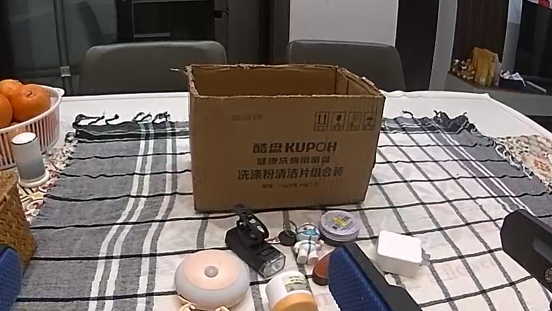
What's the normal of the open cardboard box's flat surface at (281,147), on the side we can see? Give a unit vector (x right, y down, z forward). [0.21, 0.47, -0.85]
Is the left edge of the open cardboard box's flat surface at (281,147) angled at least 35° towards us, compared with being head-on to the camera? Nope.
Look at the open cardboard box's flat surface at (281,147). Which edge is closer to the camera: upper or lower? Upper.
